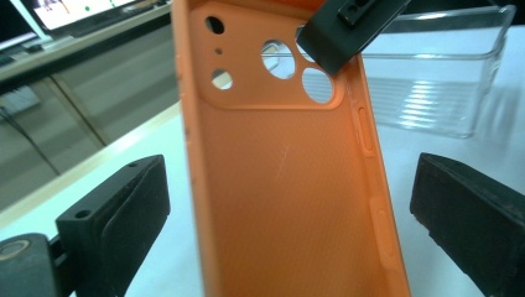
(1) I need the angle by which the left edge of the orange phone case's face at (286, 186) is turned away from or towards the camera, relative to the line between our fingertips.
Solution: 20 degrees towards.
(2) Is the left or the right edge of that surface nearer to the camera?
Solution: Left.
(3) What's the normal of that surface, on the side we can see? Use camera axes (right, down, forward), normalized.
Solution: [0.34, -0.24, -0.91]
